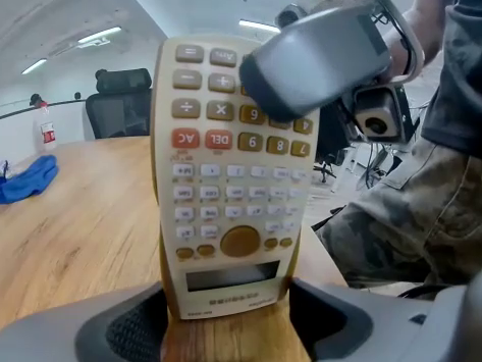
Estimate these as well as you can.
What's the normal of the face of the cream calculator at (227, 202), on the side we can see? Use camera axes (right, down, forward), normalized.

x=0.30, y=0.16, z=-0.94

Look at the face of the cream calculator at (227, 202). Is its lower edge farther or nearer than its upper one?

Farther

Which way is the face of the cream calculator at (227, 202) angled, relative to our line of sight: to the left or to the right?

To the right

